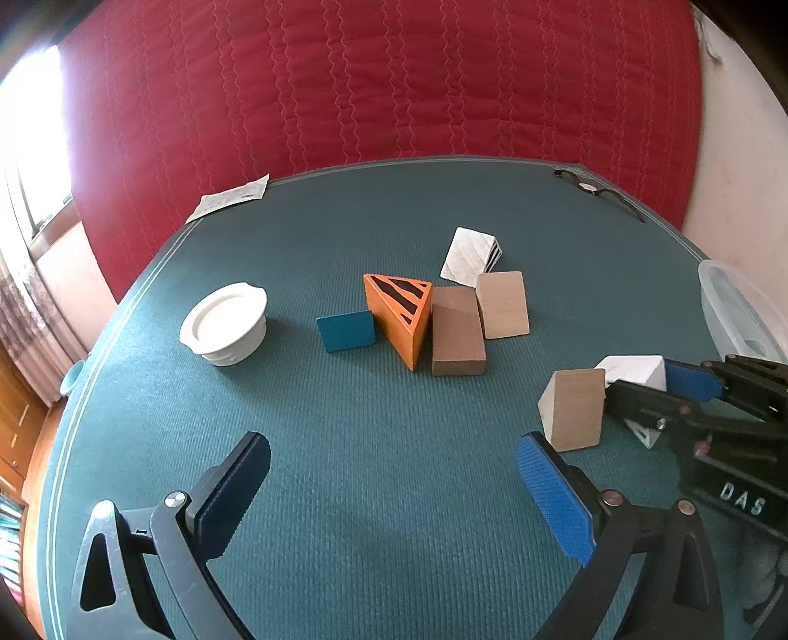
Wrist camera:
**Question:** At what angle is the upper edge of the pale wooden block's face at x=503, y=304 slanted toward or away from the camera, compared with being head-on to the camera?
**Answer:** Away by 7°

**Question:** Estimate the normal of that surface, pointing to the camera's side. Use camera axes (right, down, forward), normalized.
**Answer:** [0.01, -0.07, -1.00]

